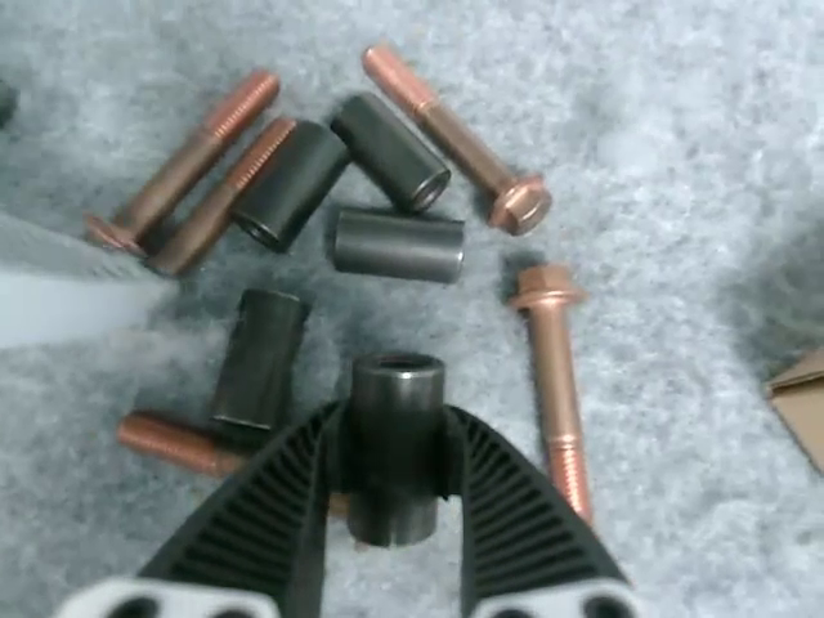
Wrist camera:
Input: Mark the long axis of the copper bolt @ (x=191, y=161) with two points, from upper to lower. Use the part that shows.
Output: (x=272, y=73) and (x=107, y=252)
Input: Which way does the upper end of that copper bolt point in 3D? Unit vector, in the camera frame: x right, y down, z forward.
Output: x=0.57, y=-0.79, z=0.25
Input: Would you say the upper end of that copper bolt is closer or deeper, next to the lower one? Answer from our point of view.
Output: deeper
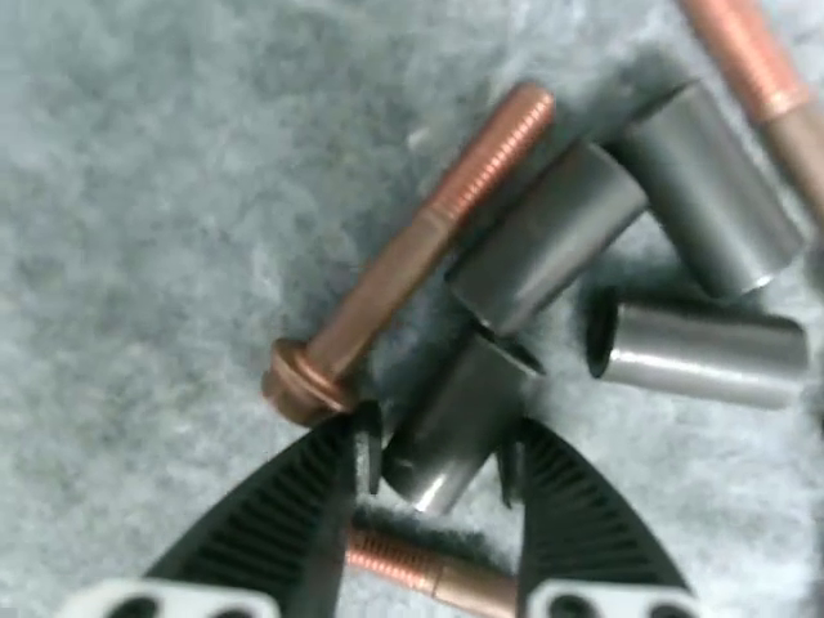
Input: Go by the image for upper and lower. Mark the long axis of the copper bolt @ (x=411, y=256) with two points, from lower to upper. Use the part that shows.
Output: (x=283, y=414) and (x=545, y=90)
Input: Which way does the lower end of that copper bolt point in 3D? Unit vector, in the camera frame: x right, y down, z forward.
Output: x=-0.62, y=0.75, z=0.24
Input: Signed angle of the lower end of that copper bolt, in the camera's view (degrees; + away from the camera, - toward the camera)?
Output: 11
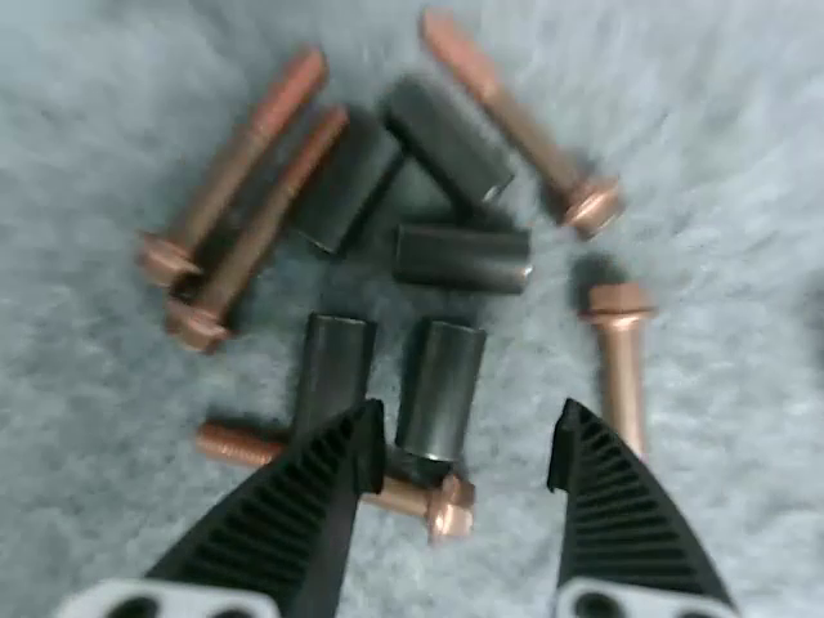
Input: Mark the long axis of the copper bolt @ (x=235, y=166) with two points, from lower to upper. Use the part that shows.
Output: (x=151, y=281) and (x=320, y=50)
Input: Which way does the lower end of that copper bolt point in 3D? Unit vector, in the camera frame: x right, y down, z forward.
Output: x=-0.57, y=0.82, z=-0.04
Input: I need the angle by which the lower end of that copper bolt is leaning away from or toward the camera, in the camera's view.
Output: 4° toward the camera
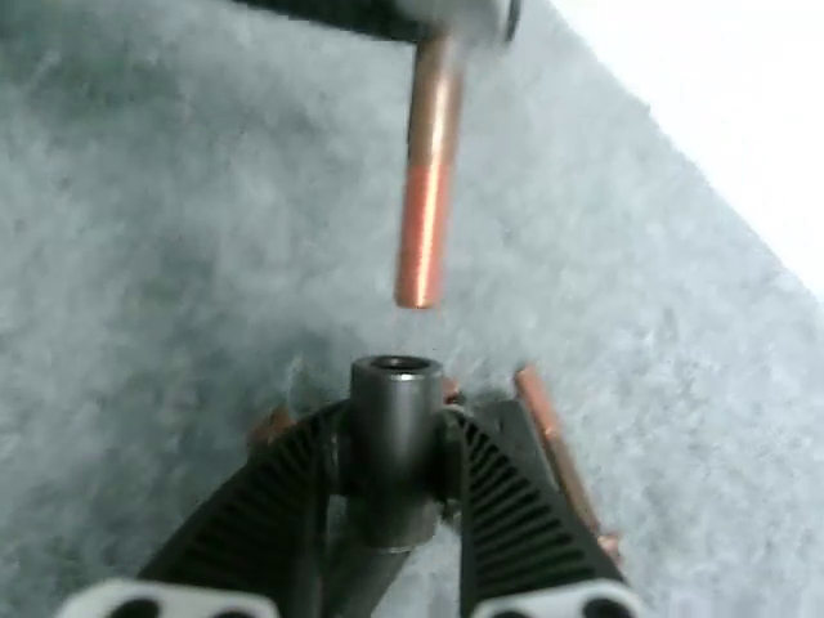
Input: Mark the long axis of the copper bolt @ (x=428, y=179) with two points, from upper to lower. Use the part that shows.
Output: (x=443, y=34) and (x=414, y=308)
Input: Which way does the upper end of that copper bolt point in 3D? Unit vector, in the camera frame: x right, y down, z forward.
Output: x=0.11, y=-0.99, z=-0.05
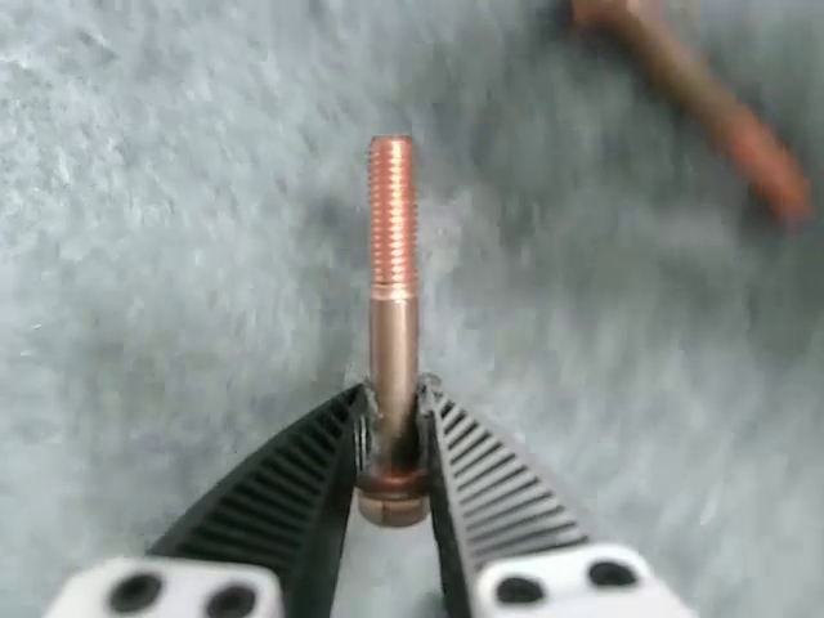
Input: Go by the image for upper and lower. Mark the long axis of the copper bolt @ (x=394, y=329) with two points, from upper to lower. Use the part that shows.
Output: (x=393, y=137) and (x=395, y=525)
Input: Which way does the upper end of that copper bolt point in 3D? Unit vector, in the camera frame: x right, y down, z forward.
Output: x=0.00, y=-1.00, z=-0.03
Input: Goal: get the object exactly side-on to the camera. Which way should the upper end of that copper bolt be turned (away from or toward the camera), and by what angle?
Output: turn it 4° away from the camera
